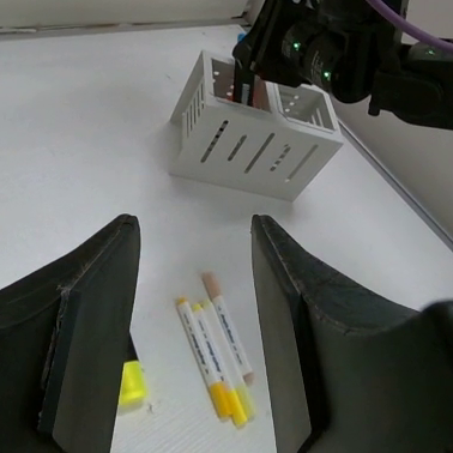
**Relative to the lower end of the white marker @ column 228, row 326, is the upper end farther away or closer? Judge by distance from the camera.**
Farther away

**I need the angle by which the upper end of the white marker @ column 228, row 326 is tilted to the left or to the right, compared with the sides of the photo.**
22° left

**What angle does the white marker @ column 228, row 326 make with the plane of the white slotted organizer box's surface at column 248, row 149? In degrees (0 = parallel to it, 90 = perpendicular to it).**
70°

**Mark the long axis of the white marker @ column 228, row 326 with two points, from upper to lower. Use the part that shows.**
column 206, row 272 and column 251, row 384

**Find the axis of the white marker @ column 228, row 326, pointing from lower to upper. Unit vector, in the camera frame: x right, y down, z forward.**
(-0.37, -0.83, 0.41)

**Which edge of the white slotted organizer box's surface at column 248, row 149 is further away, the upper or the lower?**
Lower

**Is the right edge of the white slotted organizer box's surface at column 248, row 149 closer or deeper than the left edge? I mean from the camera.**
Deeper

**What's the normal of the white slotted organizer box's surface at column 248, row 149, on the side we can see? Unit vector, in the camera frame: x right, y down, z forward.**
(0.07, 0.82, -0.57)

